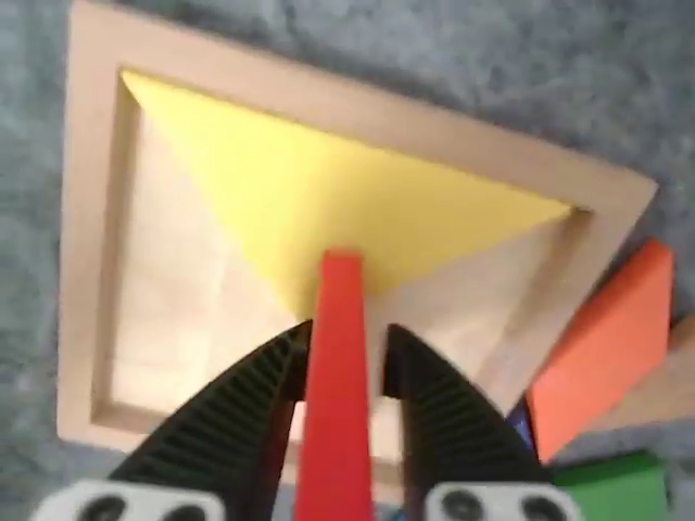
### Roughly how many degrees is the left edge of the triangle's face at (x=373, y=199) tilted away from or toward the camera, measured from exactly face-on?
toward by 5 deg

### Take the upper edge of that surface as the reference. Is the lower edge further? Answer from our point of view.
yes

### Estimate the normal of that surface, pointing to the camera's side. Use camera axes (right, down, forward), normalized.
(0.03, 0.53, -0.85)

